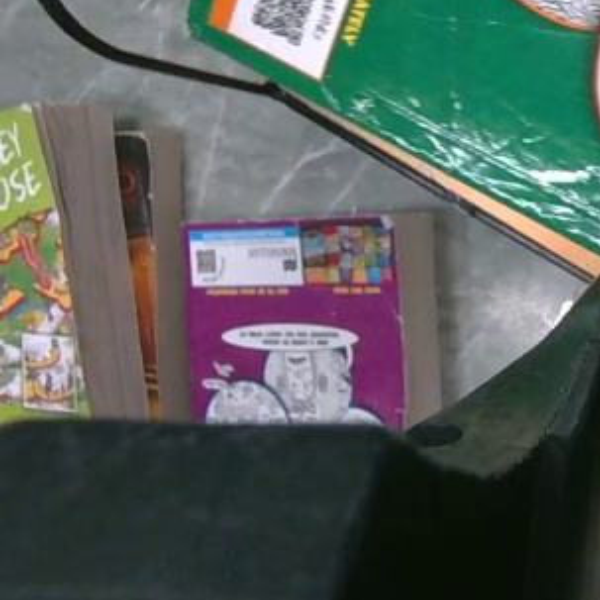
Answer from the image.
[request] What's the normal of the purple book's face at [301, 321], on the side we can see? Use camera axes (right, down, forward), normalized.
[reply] x=-0.63, y=0.14, z=-0.76
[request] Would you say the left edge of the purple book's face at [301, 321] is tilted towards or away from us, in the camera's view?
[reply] away from us
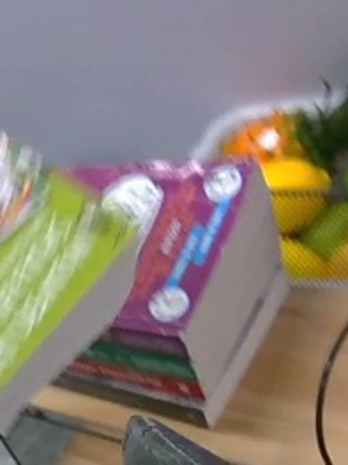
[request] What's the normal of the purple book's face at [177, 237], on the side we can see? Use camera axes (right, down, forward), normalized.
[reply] x=-0.34, y=-0.62, z=-0.70
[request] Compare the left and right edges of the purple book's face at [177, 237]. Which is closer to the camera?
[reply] the right edge
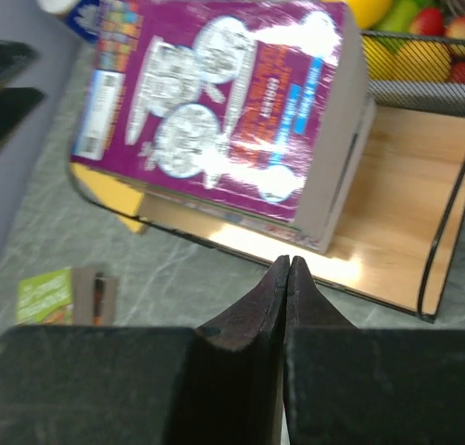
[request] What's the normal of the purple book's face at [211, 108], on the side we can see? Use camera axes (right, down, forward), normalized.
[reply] x=-0.52, y=-0.08, z=-0.85
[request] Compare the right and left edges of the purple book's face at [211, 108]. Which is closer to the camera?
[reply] the right edge
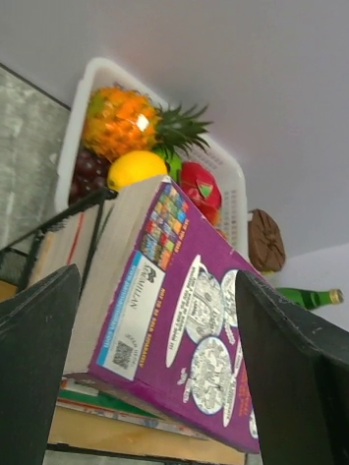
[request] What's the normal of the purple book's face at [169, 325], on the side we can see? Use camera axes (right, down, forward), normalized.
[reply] x=0.79, y=-0.12, z=-0.60
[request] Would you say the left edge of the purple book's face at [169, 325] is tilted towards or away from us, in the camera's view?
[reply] towards us
